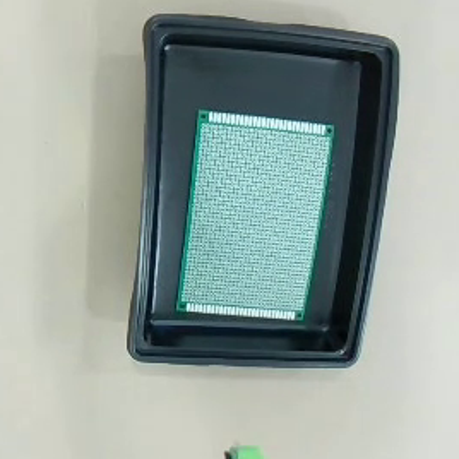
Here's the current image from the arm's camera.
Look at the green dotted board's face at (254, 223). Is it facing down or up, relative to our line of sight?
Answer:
Down.
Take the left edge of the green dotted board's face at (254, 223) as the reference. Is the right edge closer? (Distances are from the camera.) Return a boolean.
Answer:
False
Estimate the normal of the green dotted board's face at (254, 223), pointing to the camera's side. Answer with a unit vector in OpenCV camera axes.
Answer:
x=0.16, y=0.26, z=-0.95
